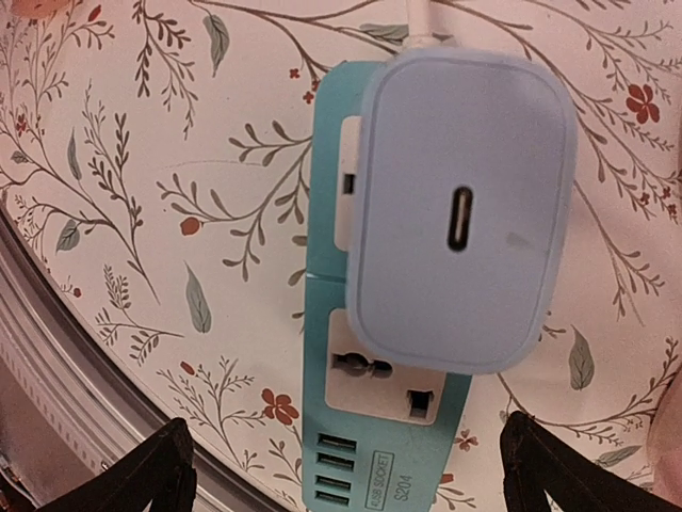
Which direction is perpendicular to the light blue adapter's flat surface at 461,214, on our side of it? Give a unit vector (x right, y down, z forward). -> x=-0.29, y=0.22, z=-0.93
